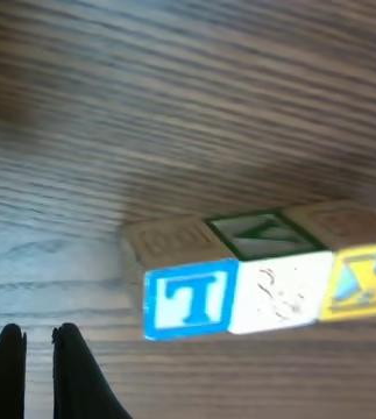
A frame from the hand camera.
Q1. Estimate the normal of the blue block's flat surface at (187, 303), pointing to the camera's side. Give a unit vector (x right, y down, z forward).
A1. (0.38, 0.41, -0.83)

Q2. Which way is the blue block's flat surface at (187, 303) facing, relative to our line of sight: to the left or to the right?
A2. right

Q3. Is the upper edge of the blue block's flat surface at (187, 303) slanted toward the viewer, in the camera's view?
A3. yes

